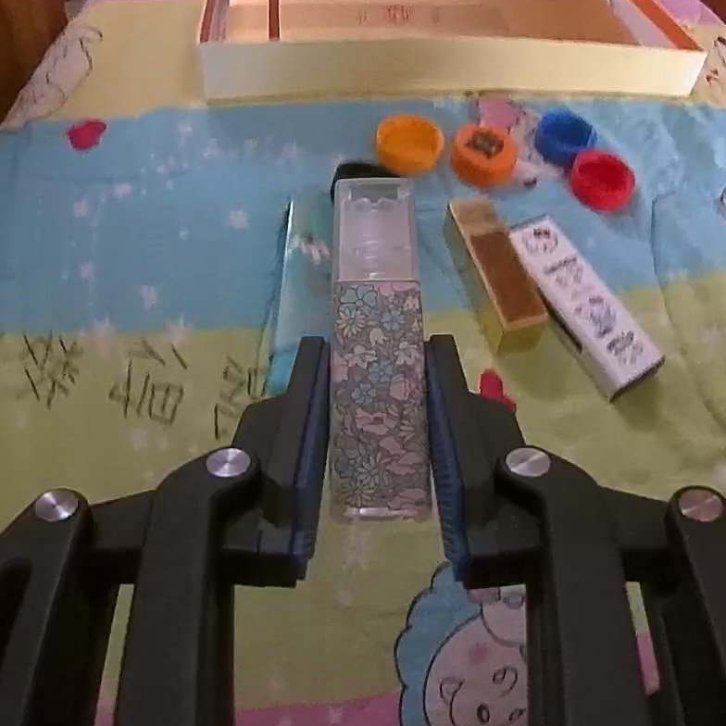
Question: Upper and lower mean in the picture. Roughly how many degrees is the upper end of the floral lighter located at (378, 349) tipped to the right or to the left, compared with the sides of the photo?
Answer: 1° left.

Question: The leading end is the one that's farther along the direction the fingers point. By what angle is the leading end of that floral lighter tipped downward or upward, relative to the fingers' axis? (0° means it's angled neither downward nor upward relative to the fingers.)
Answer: 40° up.

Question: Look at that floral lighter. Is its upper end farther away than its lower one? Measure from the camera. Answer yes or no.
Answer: Yes.

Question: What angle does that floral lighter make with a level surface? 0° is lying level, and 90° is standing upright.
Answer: 8°.

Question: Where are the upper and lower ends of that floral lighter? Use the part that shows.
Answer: (375, 178) and (381, 519)

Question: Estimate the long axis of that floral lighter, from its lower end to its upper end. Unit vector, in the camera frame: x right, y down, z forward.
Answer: x=0.00, y=-0.95, z=0.32

